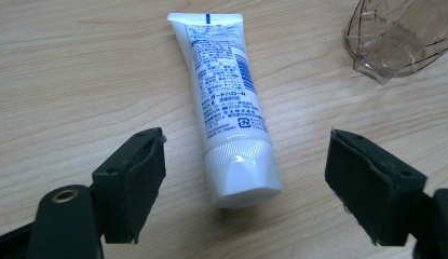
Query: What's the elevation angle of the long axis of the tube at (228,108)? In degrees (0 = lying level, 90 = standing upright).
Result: 7°
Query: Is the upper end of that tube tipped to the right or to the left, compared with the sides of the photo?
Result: to the left
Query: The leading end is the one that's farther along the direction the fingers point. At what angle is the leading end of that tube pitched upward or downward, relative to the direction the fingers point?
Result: upward by 40°
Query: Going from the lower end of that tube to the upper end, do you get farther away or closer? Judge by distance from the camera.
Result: farther away
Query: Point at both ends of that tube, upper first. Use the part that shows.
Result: (203,3) and (251,206)
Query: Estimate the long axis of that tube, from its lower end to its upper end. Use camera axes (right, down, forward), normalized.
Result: (-0.18, -0.84, 0.51)
